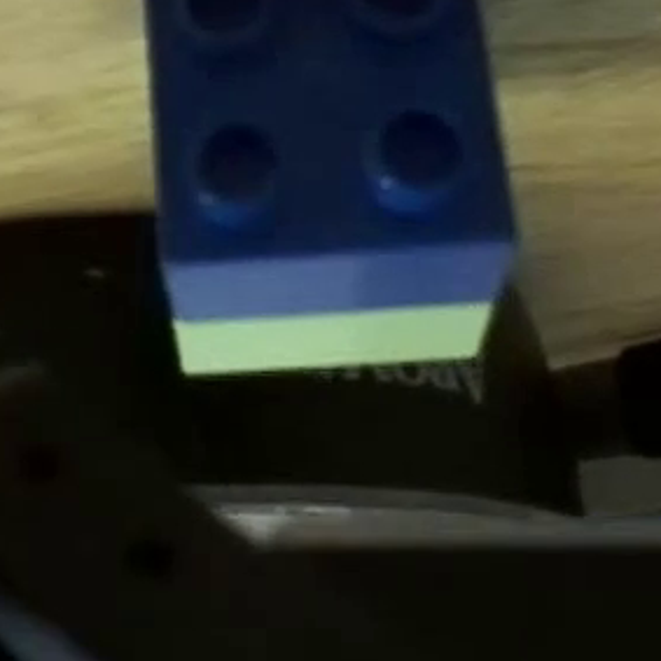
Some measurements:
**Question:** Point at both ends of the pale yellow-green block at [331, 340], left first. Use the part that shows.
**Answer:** [175, 351] and [492, 330]

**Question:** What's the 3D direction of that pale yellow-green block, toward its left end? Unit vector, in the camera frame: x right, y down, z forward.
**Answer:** [-0.99, 0.09, -0.08]

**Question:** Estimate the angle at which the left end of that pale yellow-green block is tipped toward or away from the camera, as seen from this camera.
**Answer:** toward by 5°

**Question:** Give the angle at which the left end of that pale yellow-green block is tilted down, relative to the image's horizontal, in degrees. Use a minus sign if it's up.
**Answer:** 4

